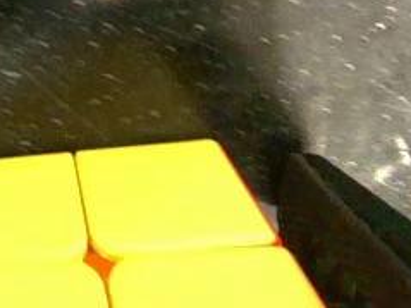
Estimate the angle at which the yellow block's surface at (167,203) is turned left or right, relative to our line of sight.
Right by 3°.

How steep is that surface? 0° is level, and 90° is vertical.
86°.

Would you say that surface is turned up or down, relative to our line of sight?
Up.

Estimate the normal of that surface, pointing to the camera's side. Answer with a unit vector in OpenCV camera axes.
(0.06, -0.80, -0.60)

